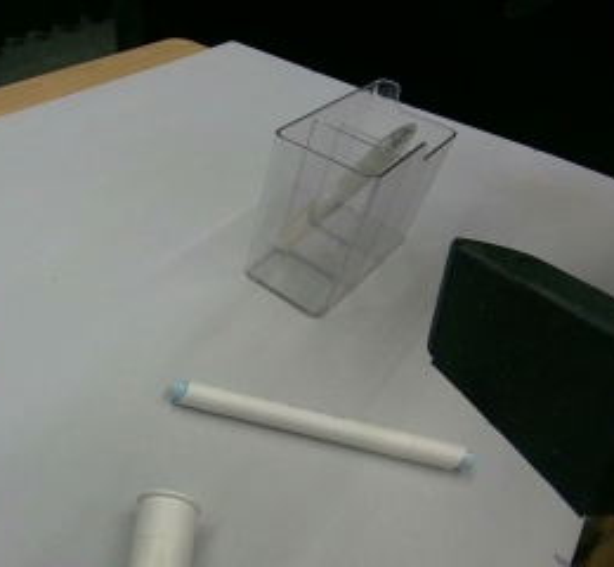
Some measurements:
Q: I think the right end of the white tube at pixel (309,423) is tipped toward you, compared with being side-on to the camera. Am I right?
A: no
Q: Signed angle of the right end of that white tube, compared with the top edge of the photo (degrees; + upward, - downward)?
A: -13
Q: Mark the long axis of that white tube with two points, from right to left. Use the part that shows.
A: (473,462) and (170,389)
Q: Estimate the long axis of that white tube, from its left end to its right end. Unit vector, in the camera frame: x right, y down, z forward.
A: (0.97, 0.21, 0.12)
